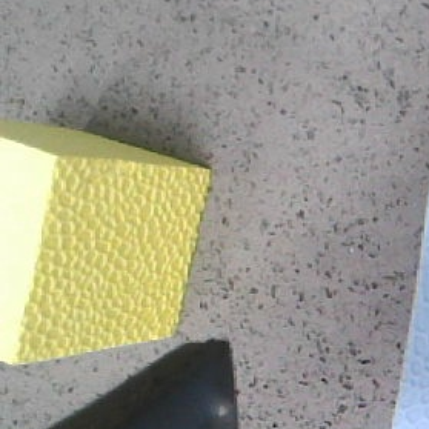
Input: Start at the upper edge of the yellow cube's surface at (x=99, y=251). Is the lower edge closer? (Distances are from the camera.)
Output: no
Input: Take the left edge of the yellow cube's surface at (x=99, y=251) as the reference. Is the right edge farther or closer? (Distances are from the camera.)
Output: farther
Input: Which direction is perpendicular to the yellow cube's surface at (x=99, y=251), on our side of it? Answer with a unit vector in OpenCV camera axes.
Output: (0.73, 0.26, -0.63)
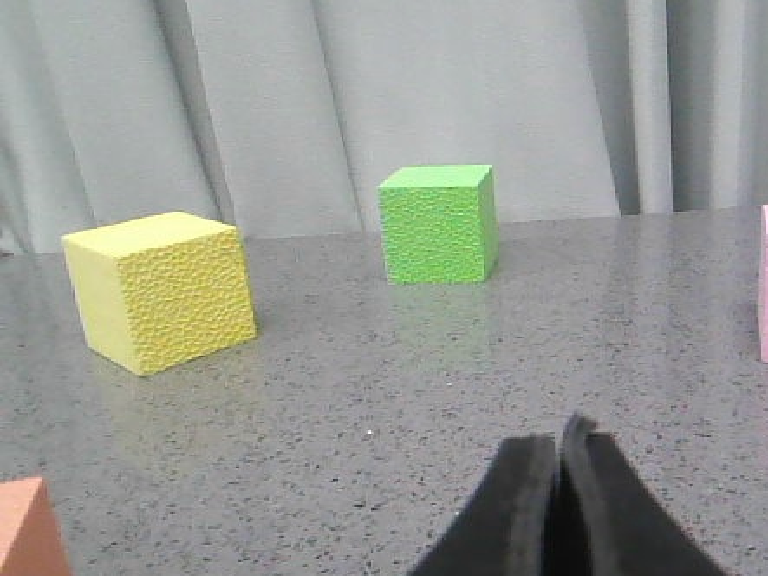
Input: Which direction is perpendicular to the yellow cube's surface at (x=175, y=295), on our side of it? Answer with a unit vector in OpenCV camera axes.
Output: (0.61, 0.19, -0.77)
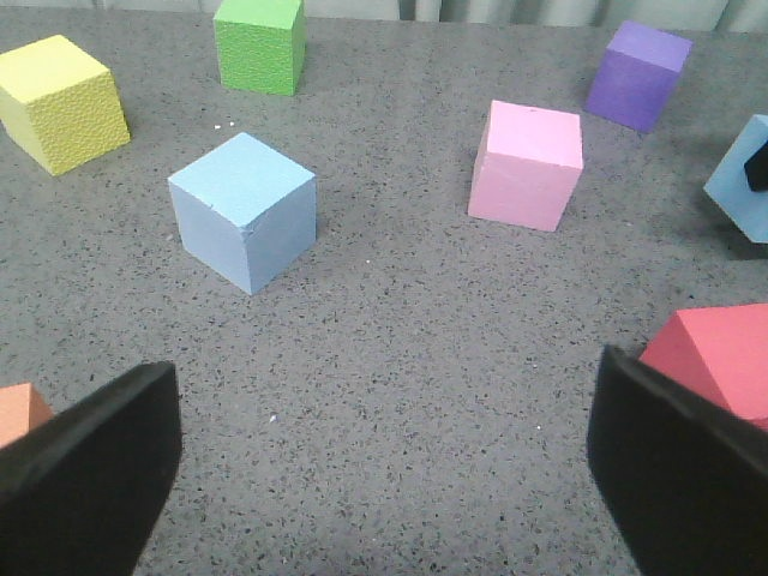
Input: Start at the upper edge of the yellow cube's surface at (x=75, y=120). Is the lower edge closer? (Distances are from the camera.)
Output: no
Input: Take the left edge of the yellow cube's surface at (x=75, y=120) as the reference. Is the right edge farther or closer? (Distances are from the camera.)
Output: farther
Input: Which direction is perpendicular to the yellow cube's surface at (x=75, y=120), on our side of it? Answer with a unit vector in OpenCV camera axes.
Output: (0.75, 0.56, -0.35)
